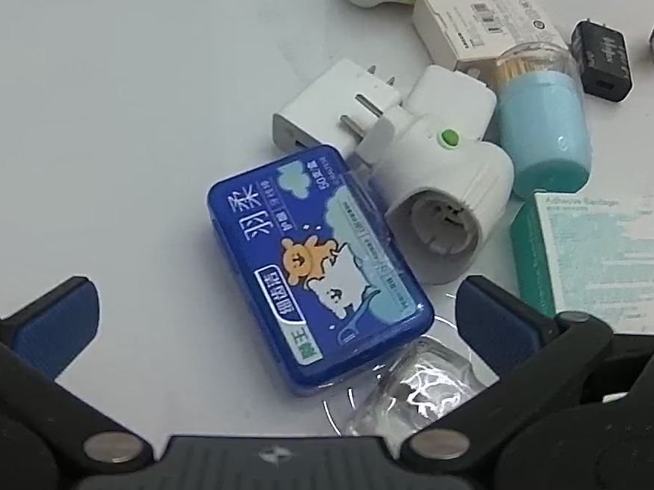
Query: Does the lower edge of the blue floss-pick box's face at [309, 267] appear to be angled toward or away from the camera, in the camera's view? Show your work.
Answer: Normal (right, down, forward): [0.08, -0.39, -0.92]
Result: Toward
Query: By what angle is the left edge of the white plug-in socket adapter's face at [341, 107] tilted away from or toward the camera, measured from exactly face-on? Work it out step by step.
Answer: Normal (right, down, forward): [-0.03, -0.51, -0.86]
Result: Away by 2 deg
